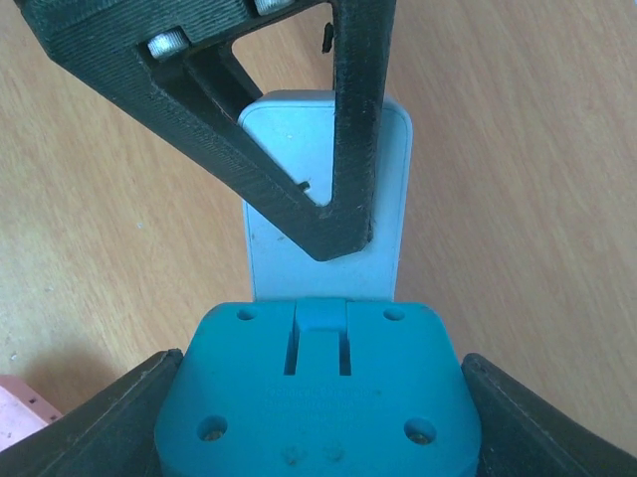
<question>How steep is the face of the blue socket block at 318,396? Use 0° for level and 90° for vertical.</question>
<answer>55°</answer>
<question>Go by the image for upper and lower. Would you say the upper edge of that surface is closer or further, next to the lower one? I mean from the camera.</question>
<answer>Further</answer>
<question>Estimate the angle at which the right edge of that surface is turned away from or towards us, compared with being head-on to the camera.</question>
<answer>Away from us by 1°</answer>
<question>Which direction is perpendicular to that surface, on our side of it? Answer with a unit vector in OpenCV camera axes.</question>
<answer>x=0.01, y=-0.88, z=-0.48</answer>
